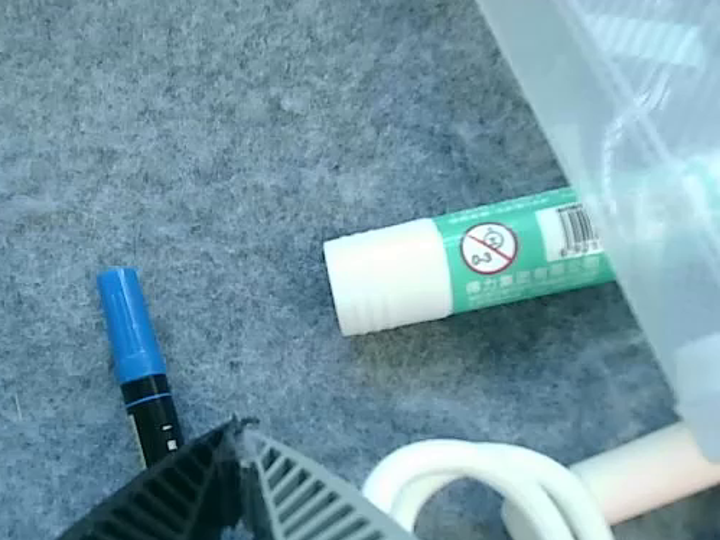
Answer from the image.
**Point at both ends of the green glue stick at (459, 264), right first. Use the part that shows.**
(604, 230) and (332, 294)

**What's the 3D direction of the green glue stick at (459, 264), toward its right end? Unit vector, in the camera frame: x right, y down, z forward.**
[0.97, -0.23, 0.02]

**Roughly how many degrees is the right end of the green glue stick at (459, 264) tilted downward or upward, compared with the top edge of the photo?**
Upward by 13°.

